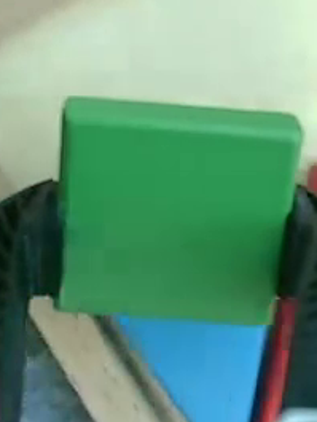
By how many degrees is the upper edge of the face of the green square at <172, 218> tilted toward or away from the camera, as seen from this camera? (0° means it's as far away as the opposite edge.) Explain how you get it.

Normal (right, down, forward): [-0.03, 0.40, -0.91]
Result: 24° toward

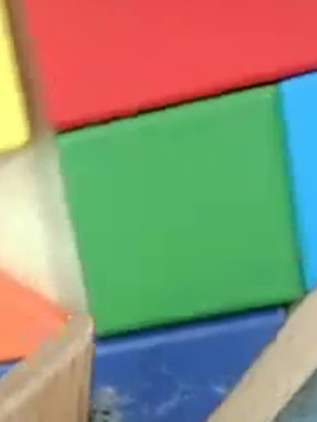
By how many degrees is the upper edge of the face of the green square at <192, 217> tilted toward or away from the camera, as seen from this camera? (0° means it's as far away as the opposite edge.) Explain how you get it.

Normal (right, down, forward): [0.06, 0.25, -0.97]
Result: 15° toward

